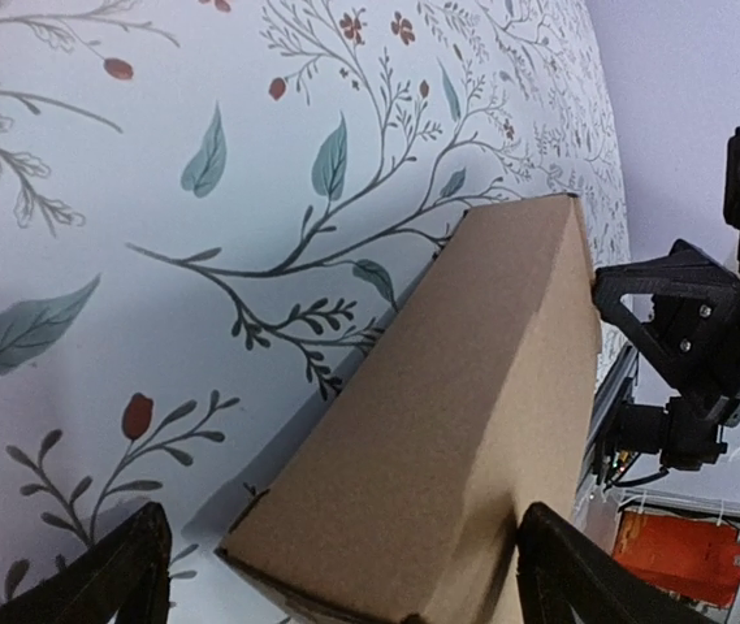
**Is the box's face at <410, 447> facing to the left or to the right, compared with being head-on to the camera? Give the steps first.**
Normal (right, down, forward): (-0.35, -0.81, -0.48)
Result: Left

